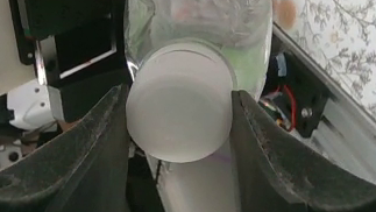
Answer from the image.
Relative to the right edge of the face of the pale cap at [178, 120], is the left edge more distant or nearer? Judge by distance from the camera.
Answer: More distant.
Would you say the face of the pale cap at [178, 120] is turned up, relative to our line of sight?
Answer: No.
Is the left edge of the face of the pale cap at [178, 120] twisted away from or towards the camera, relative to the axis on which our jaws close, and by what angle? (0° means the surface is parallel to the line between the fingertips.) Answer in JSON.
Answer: {"direction": "away", "degrees": 8}
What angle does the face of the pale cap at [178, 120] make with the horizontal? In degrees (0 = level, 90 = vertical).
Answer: 63°.
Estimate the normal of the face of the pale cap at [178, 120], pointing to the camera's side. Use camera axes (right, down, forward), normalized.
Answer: (-0.14, 0.53, -0.84)
